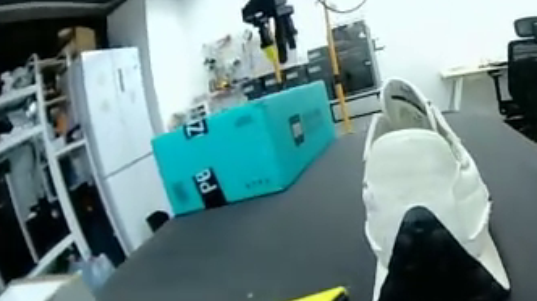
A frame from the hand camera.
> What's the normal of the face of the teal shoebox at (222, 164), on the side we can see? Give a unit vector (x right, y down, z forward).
(-0.38, 0.26, -0.89)
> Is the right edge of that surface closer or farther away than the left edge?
closer
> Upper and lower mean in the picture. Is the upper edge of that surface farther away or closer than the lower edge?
closer
